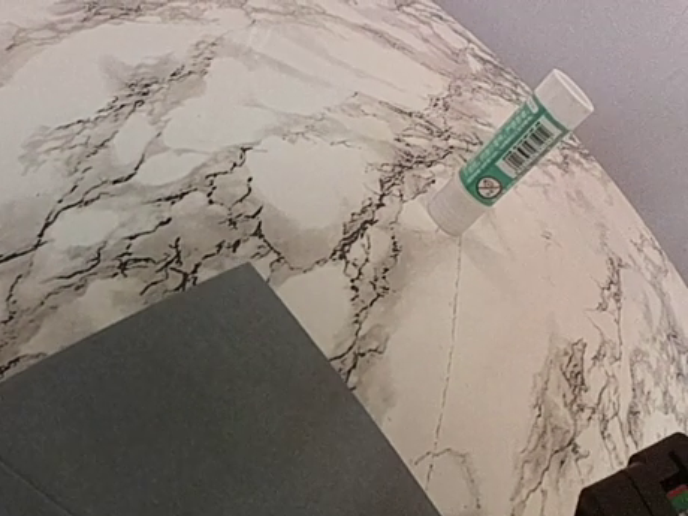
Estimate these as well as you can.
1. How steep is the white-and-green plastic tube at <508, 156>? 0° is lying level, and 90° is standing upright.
88 deg
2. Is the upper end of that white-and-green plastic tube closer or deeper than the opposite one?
closer
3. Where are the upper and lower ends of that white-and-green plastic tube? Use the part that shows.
<577, 86> and <438, 226>
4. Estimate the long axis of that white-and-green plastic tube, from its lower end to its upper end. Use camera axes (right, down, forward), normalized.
x=0.50, y=-0.56, z=-0.66
